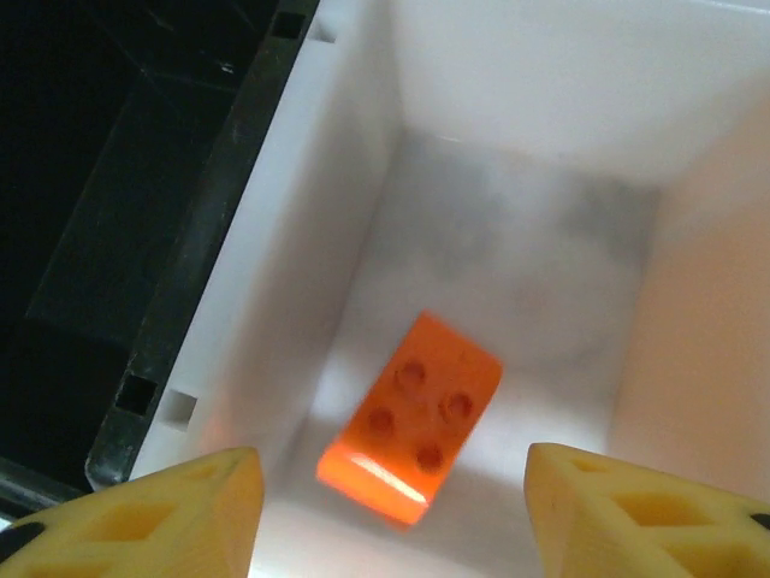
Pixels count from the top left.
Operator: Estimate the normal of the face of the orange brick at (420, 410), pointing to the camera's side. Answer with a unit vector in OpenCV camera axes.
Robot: (0.12, -0.26, -0.96)
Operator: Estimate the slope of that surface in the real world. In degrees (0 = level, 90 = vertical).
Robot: 13 degrees
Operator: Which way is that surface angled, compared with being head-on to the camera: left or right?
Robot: Right
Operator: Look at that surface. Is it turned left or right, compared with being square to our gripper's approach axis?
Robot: Right
